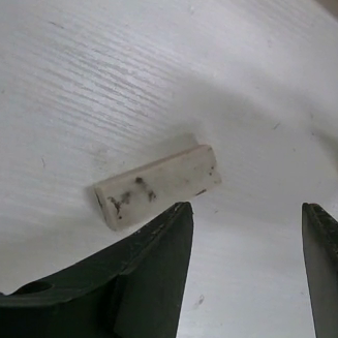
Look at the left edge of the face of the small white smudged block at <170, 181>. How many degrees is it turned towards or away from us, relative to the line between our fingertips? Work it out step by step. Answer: Normal (right, down, forward): (0.45, -0.01, -0.89)
Line between the fingertips: (0.97, -0.01, -0.22)
Result: 40° towards us
